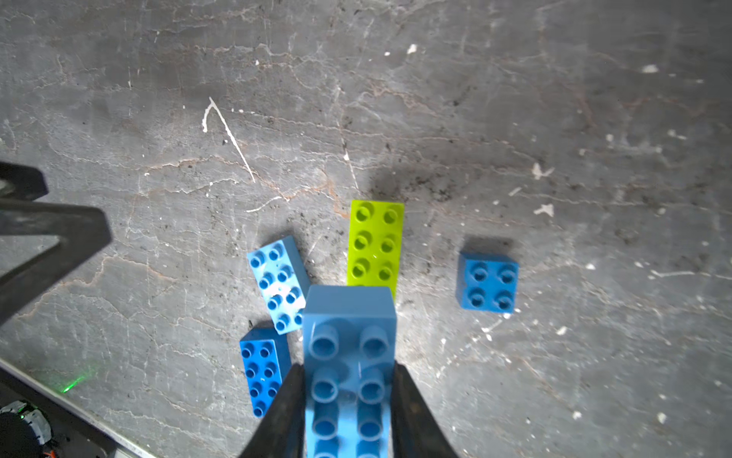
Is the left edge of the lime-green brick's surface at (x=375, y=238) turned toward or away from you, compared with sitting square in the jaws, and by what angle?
6 degrees away from me
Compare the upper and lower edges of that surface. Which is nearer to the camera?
the upper edge
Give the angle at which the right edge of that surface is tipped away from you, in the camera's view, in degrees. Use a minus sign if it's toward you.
-1
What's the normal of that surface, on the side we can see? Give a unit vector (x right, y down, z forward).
(-0.05, 0.12, -0.99)
